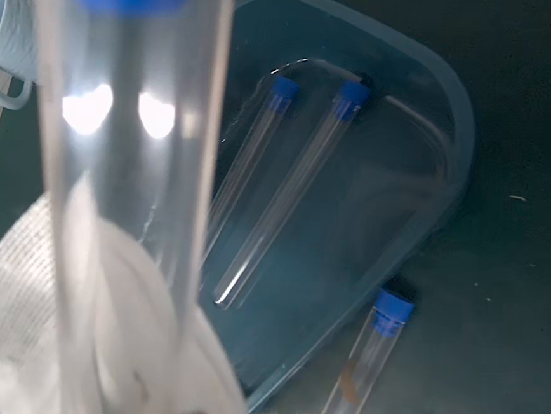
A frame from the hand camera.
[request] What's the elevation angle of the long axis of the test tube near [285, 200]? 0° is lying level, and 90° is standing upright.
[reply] 1 degree.
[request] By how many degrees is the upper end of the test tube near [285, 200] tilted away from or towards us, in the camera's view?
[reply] 6 degrees towards.
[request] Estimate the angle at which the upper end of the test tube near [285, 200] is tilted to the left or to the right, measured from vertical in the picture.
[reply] 33 degrees right.
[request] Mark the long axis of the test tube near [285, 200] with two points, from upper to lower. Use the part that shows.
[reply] [359, 83] and [217, 306]
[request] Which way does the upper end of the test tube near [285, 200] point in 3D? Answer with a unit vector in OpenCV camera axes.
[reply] [0.53, -0.84, -0.13]
